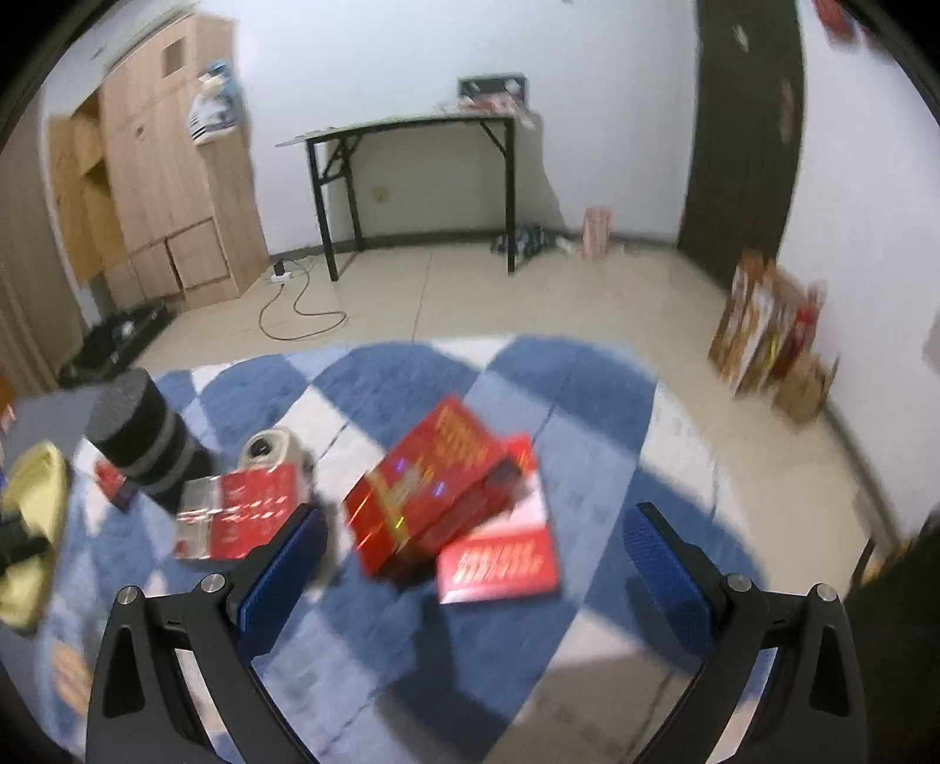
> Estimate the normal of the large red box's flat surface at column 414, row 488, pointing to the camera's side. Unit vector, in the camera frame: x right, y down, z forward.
(-0.43, -0.58, -0.69)
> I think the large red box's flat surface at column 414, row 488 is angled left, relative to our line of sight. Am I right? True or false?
True
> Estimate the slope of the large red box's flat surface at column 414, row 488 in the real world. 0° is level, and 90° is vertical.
21°
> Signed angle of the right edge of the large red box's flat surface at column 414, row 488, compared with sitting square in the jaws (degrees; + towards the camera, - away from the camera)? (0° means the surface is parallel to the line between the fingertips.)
25
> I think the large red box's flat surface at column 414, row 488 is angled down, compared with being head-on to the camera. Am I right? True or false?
False
